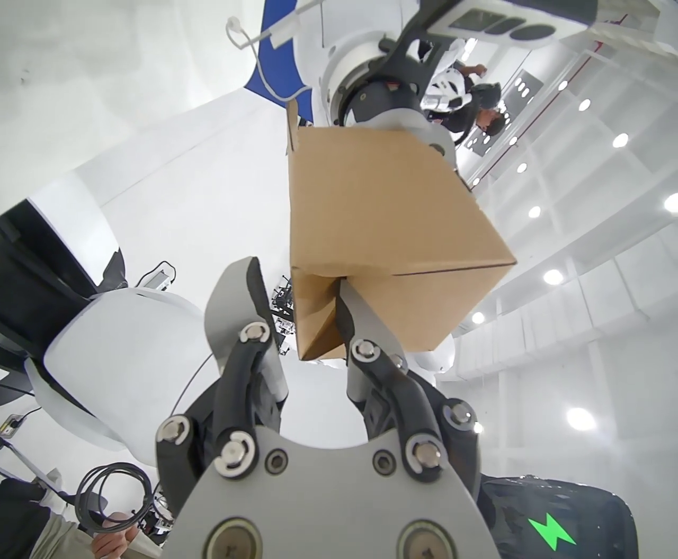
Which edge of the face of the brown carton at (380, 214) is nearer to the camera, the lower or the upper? lower
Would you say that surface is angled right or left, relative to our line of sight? right
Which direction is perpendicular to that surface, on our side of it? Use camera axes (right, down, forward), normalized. (0.08, -0.60, -0.80)
